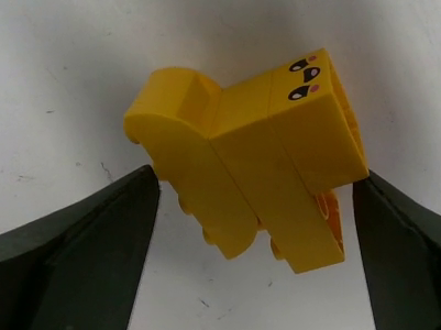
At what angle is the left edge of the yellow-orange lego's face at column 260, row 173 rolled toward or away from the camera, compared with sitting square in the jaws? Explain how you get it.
Normal (right, down, forward): [-0.14, 0.61, -0.78]
Line between the fingertips: [0.99, 0.01, -0.12]
Result: Away from the camera by 2°.
